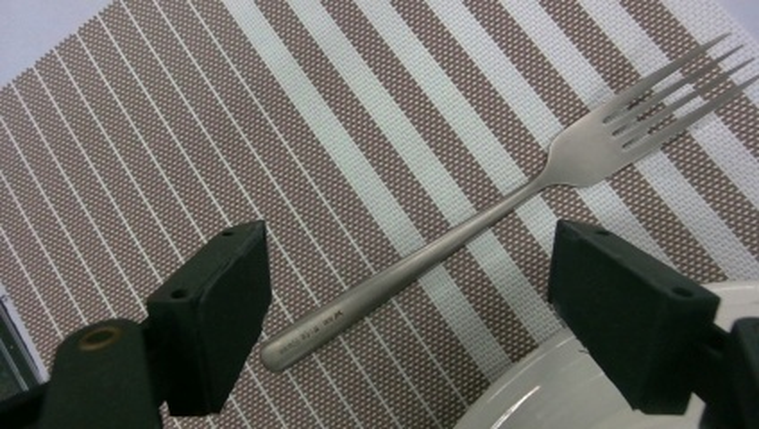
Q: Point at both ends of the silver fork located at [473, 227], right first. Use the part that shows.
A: [743, 51] and [263, 363]
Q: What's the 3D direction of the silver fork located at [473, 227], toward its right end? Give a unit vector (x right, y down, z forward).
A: [0.84, -0.55, -0.03]
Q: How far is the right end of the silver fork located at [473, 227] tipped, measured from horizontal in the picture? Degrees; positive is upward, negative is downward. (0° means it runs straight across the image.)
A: 33
